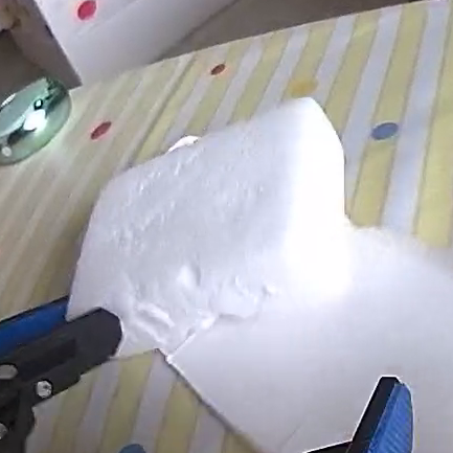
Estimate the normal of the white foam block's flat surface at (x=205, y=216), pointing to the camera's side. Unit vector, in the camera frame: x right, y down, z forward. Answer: [-0.49, -0.57, -0.66]
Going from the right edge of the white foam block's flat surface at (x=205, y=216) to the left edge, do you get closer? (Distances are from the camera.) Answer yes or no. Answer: no
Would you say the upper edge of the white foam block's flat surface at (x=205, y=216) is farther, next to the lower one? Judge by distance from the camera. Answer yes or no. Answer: yes
